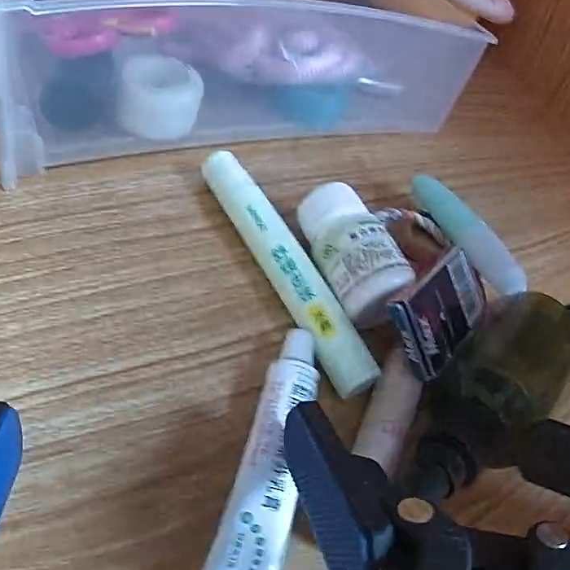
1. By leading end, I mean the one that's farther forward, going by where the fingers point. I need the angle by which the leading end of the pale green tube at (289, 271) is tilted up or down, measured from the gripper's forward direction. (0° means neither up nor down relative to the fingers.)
39 degrees up
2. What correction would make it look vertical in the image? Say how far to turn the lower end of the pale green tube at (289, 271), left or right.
Turn it 33 degrees left
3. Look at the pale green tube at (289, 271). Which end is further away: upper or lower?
Upper
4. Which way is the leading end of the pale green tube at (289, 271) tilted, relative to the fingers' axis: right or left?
Left
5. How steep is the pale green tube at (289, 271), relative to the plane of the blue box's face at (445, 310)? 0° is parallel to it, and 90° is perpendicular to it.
28 degrees
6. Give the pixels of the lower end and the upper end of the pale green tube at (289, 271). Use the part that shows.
(364, 390) and (209, 154)
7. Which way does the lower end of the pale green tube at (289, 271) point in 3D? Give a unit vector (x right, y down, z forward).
[0.49, 0.76, -0.44]
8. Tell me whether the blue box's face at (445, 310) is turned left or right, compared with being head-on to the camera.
Right
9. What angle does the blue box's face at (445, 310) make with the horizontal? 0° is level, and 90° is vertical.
29 degrees
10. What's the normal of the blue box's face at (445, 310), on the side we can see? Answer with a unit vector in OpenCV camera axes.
[0.61, -0.21, -0.77]
